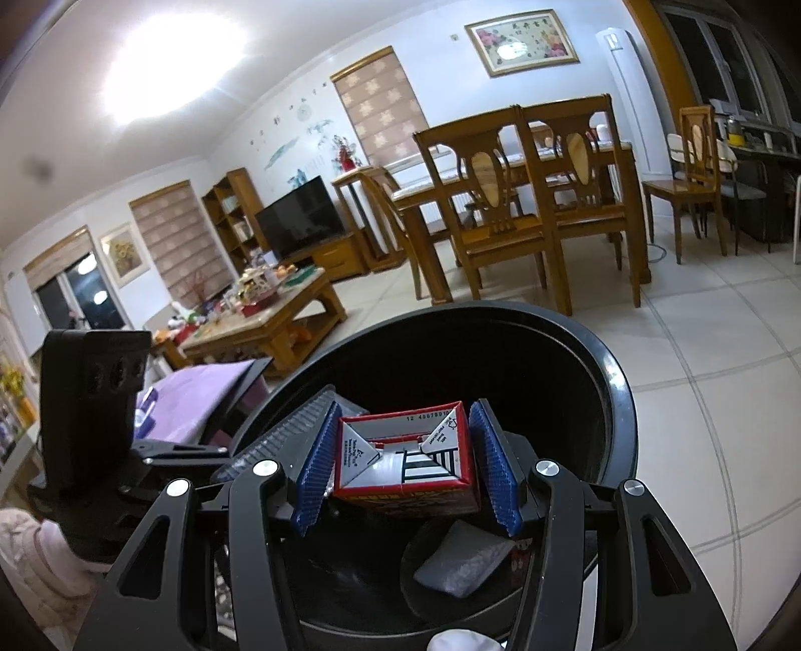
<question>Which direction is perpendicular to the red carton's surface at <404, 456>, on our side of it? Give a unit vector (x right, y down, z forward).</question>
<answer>x=-0.26, y=-0.72, z=-0.64</answer>
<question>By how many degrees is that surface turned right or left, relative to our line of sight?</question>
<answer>left by 16 deg</answer>
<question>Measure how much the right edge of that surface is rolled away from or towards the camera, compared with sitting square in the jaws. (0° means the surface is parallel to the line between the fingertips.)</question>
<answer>towards the camera by 15 deg</answer>
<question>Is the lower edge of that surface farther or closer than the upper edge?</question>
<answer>closer</answer>
